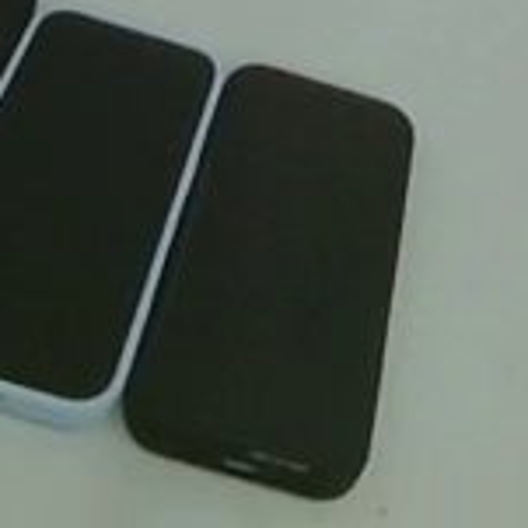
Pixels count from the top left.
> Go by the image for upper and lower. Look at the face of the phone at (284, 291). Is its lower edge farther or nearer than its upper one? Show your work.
Normal (right, down, forward): [0.23, -0.54, -0.81]
Result: nearer
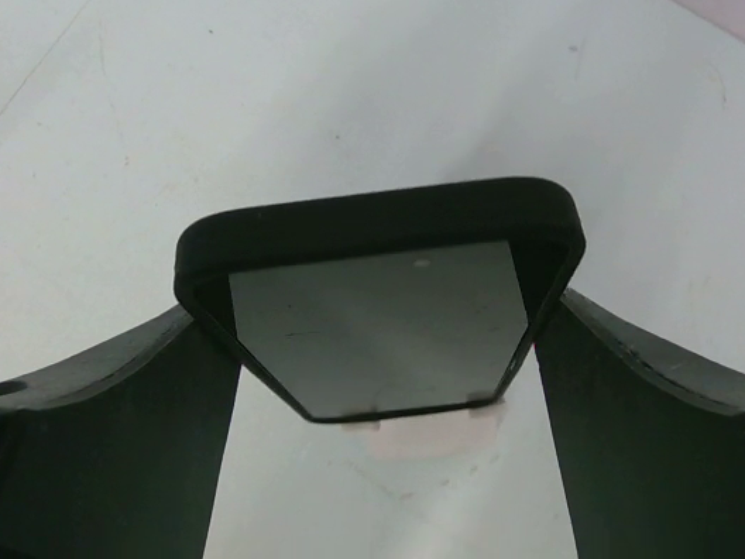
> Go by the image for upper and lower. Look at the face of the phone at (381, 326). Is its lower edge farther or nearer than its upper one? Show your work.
Normal (right, down, forward): [0.08, 0.92, -0.39]
Result: farther
